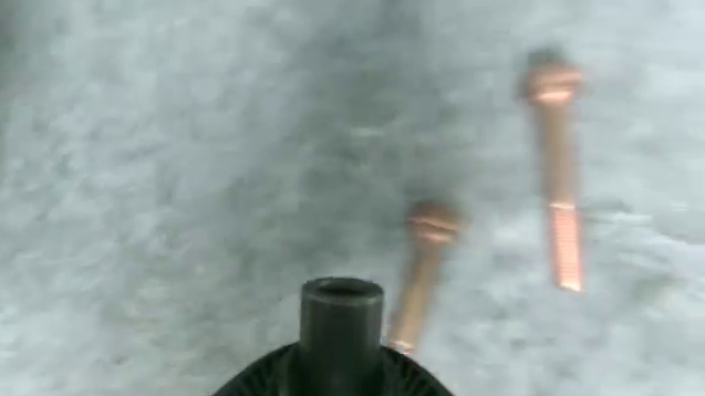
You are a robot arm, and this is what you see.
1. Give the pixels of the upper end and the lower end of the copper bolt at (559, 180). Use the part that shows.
(548, 63) and (570, 291)
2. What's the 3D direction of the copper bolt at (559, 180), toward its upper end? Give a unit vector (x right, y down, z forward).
x=-0.12, y=-0.99, z=0.07
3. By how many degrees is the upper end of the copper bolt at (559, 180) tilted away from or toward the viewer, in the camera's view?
away by 3 degrees
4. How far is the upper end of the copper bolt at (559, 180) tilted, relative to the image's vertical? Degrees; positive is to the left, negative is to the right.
5
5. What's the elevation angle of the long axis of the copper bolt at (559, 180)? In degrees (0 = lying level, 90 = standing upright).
0 degrees
